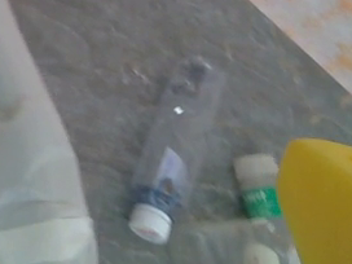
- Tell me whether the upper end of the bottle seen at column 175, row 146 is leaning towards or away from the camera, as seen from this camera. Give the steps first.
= Ends: upper column 204, row 59; lower column 144, row 238
Axis, lower to upper (right, down, forward): (0.31, -0.83, 0.45)
Result: Away from the camera
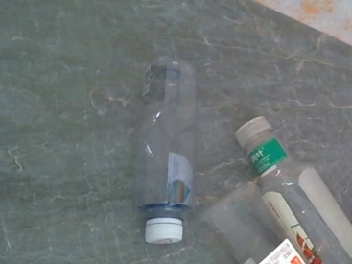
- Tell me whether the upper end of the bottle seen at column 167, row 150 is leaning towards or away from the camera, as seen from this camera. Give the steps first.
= Ends: upper column 171, row 57; lower column 163, row 243
Axis, lower to upper (right, down, forward): (0.05, -0.93, 0.35)
Result: Away from the camera
